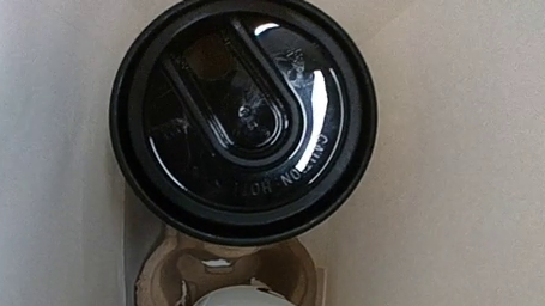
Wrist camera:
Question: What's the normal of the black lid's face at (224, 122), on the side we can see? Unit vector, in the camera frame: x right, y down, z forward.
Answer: (0.08, 0.02, -1.00)

